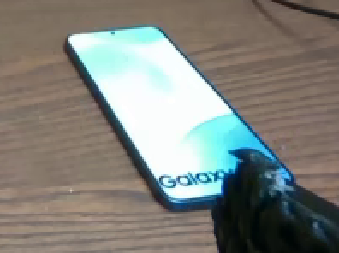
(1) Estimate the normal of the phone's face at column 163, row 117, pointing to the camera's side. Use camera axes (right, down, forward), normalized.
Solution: [0.21, -0.73, -0.65]
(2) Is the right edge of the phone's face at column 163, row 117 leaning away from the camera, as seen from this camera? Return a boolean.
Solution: True
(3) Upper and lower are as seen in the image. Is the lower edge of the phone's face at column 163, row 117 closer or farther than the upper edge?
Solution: Closer
